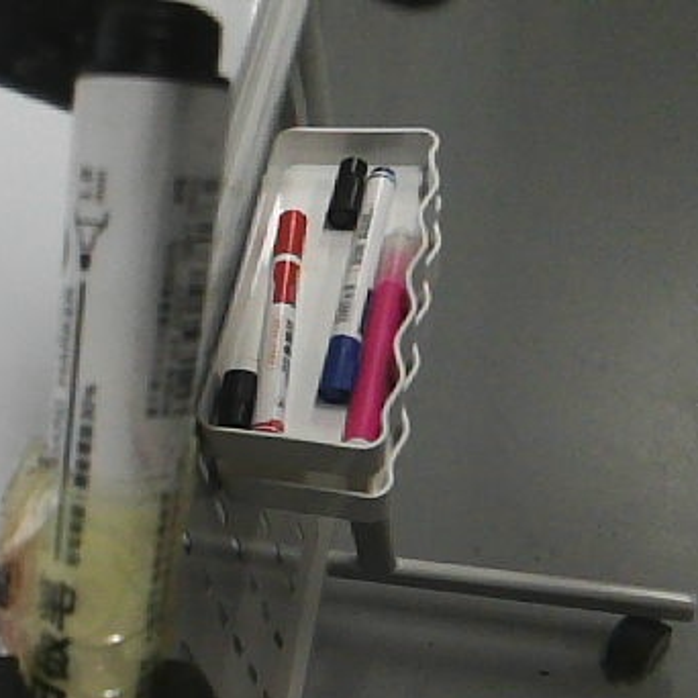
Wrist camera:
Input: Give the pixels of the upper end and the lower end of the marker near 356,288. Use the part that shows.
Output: 384,167 and 330,403
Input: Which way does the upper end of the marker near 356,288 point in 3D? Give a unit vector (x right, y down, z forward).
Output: [0.16, -0.80, 0.57]
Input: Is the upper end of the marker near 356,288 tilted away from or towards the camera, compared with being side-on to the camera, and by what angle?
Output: 39° away from the camera.
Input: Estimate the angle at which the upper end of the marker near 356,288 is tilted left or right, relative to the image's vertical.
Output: 13° right.
